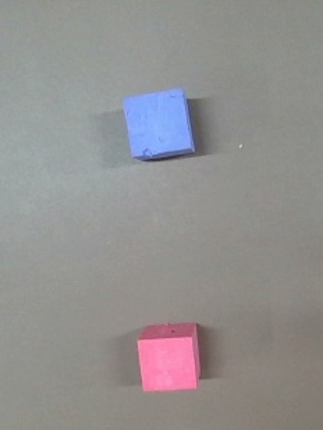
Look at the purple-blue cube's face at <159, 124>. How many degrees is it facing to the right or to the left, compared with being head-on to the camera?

to the left by 7°

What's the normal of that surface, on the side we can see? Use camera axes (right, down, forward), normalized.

(-0.11, 0.05, -0.99)

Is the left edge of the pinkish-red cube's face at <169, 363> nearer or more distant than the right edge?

more distant

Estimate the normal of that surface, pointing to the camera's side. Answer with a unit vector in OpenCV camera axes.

(-0.17, 0.06, -0.98)

